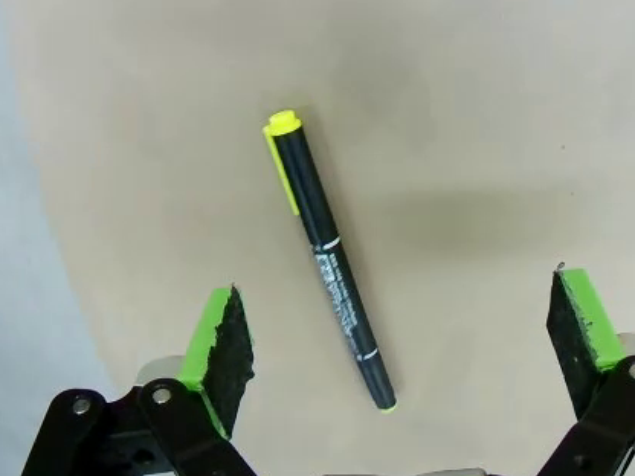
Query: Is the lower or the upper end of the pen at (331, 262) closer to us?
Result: upper
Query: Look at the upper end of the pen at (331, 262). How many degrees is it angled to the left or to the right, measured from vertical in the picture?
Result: left by 21°
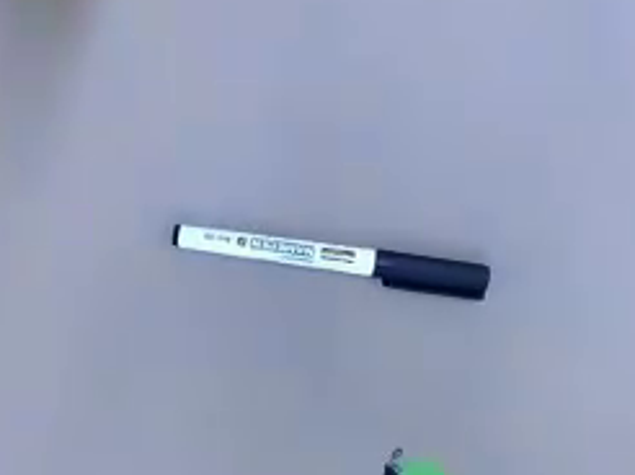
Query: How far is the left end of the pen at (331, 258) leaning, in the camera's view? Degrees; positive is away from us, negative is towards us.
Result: 0
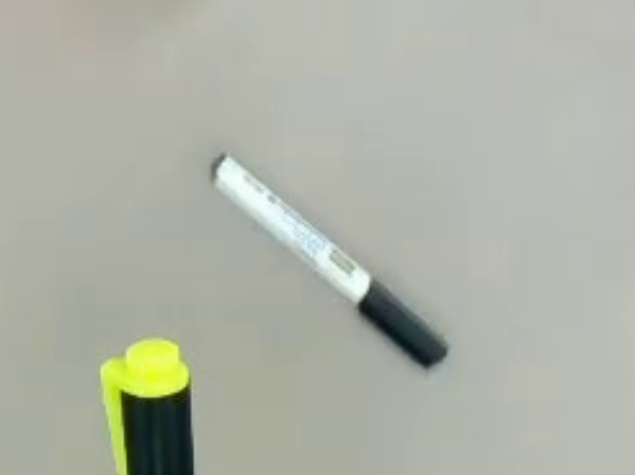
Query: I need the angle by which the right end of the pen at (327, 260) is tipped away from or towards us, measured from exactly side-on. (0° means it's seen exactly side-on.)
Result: away by 9°
